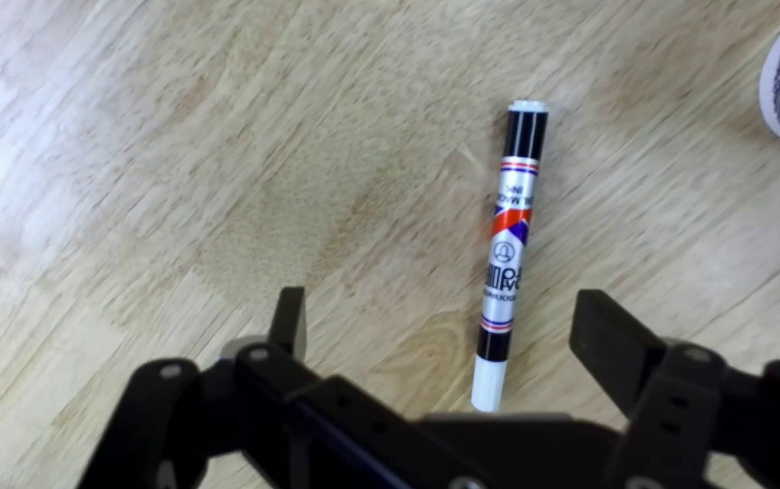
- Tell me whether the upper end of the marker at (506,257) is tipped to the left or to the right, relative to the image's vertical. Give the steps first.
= Ends: upper (531,101); lower (482,411)
Result: right
